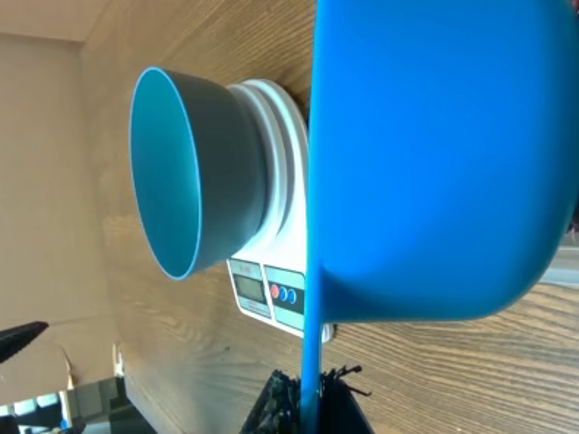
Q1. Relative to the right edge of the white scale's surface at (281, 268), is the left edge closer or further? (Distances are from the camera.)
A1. further

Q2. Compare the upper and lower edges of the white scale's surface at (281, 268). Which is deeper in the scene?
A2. the lower edge

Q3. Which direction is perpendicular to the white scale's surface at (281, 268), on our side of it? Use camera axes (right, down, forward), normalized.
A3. x=-0.83, y=0.19, z=-0.53

